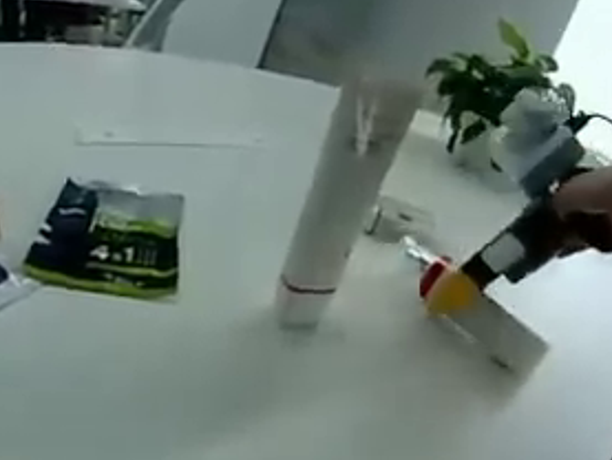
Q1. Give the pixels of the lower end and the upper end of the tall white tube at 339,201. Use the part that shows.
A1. 289,327 and 391,75

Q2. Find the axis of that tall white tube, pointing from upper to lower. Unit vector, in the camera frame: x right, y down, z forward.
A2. [-0.32, 0.86, 0.40]

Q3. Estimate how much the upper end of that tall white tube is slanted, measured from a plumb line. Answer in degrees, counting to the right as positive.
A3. 0

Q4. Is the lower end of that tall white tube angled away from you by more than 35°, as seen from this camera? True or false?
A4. false

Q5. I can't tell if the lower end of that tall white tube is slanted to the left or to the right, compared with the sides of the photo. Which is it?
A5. to the left

